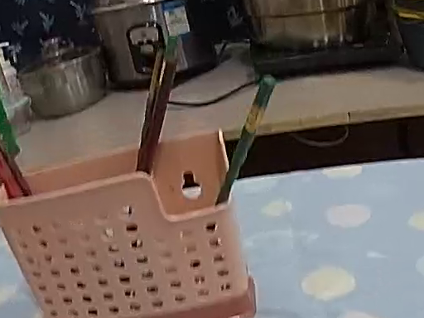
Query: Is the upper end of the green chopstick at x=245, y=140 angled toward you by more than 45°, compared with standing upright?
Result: no
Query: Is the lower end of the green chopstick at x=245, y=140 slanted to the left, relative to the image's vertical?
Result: yes
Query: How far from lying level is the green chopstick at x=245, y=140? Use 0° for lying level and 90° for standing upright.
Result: 56°
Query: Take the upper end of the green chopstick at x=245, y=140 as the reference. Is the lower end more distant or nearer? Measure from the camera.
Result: more distant
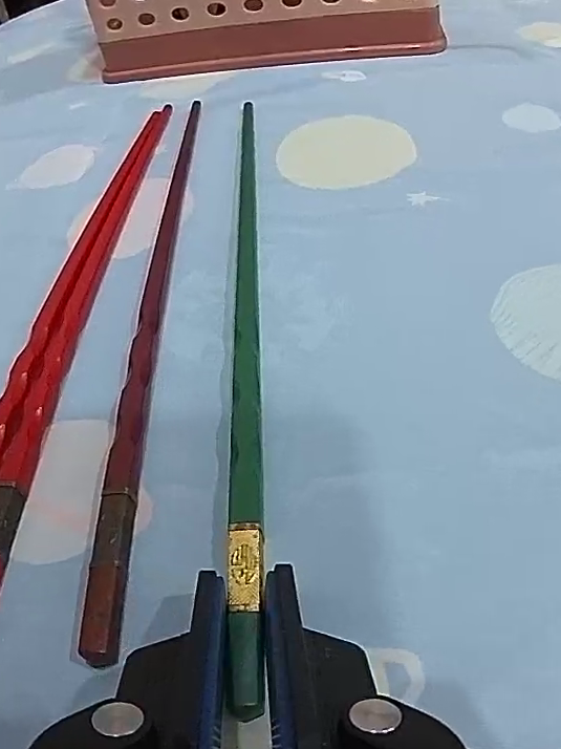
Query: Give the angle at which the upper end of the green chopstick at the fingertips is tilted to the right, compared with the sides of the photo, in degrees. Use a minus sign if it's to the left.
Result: 0
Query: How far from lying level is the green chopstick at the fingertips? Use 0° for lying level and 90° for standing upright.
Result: 1°
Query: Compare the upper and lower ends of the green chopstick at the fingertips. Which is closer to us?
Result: lower
